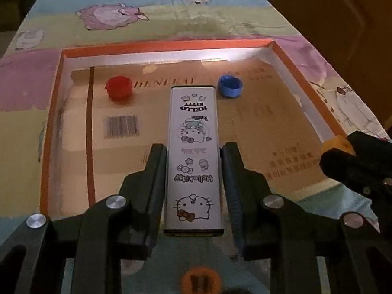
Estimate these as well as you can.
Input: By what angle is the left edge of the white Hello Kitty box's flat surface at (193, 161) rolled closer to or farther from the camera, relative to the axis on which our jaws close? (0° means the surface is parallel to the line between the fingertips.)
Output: Closer by 3°.
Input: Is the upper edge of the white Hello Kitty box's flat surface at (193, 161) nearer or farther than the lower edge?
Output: Farther.
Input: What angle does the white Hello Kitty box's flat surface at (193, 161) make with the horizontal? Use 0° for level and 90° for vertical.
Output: 14°.
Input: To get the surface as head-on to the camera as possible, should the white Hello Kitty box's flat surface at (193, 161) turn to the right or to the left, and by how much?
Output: Turn it left by 3°.
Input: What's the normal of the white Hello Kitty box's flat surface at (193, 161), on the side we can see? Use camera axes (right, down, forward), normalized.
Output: (0.06, -0.36, -0.93)
